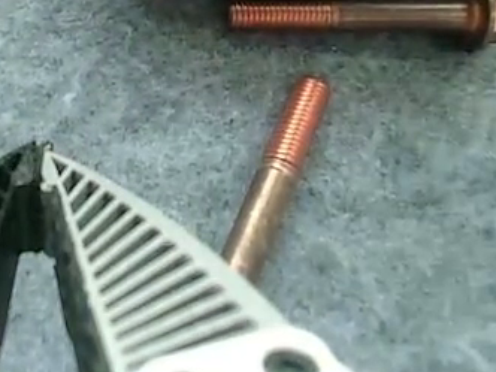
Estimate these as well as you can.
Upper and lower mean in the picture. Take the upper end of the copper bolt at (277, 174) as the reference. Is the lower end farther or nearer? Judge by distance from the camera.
nearer
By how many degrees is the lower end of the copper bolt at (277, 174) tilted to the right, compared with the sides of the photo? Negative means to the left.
-22
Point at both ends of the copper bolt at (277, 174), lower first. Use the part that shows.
(237, 273) and (317, 77)
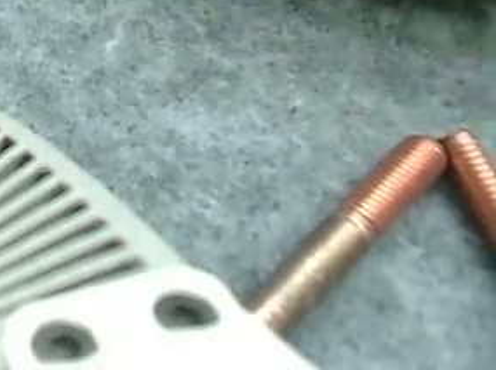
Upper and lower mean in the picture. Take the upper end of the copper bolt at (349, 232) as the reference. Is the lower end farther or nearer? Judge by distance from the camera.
nearer
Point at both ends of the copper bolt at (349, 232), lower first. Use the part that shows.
(264, 323) and (435, 139)
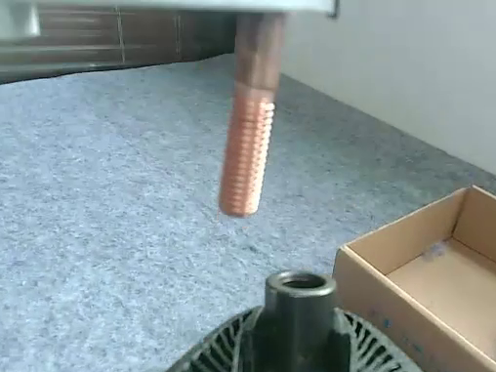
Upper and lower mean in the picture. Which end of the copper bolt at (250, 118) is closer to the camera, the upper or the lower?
upper
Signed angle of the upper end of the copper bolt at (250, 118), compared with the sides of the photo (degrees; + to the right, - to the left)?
7
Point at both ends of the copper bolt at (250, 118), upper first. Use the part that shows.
(264, 9) and (238, 216)
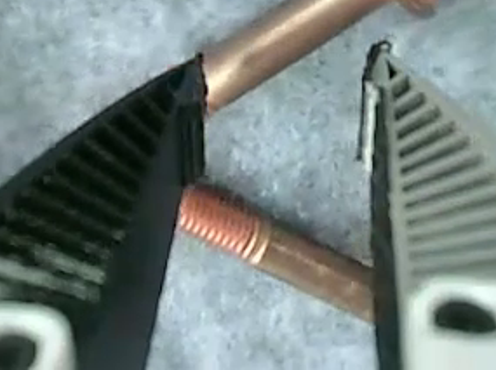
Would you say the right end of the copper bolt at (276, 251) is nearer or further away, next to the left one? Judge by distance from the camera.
further away
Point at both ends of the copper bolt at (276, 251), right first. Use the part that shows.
(378, 303) and (180, 201)
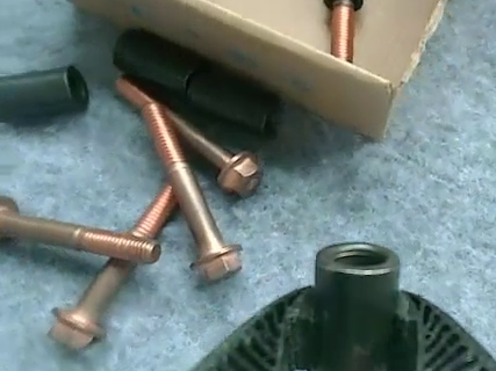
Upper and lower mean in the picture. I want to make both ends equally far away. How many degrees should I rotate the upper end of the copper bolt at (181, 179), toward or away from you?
turn it toward me by 24 degrees
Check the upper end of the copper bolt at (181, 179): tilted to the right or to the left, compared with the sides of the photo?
left
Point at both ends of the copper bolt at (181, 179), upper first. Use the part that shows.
(135, 73) and (224, 277)
